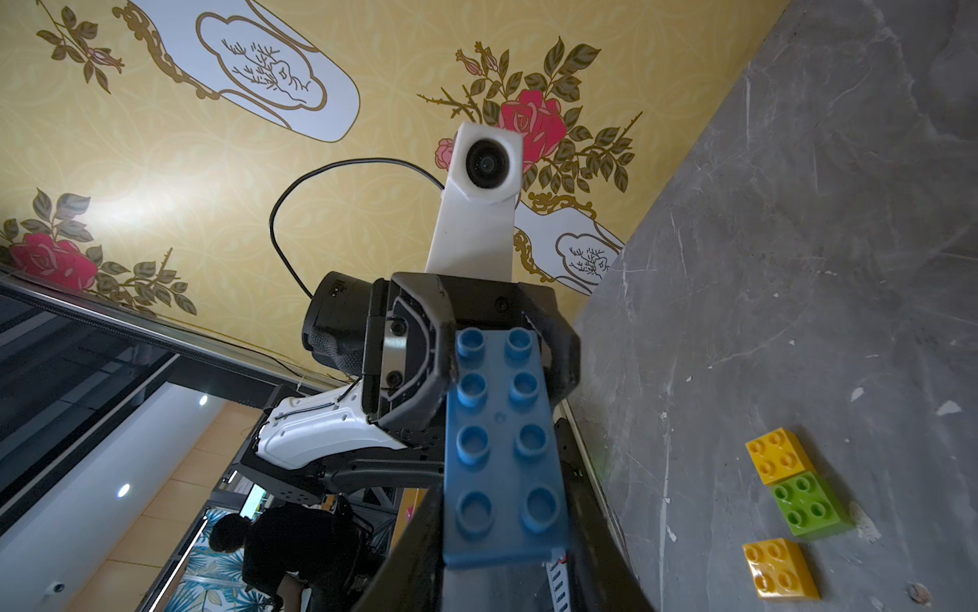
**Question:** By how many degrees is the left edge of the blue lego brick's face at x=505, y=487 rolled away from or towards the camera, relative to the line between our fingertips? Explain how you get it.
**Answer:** Normal (right, down, forward): [0.03, -0.58, -0.81]
Line between the fingertips: [1.00, 0.01, -0.04]
Result: towards the camera by 3 degrees

